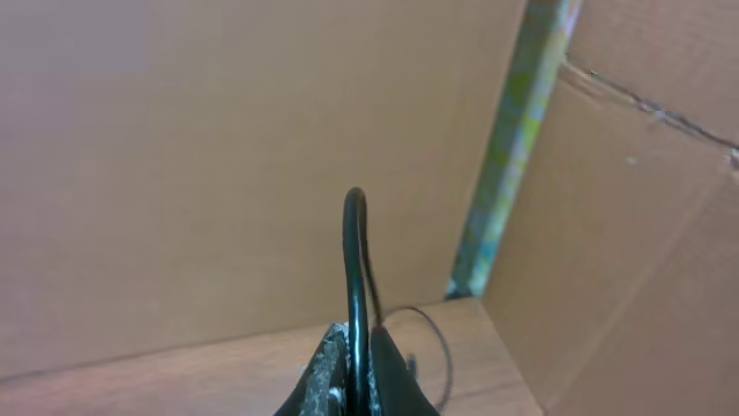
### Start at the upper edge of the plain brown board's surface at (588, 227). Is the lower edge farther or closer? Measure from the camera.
farther

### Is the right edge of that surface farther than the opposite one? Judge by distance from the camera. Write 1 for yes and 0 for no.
0

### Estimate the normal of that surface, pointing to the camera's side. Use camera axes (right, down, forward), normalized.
[-0.97, 0.12, -0.19]

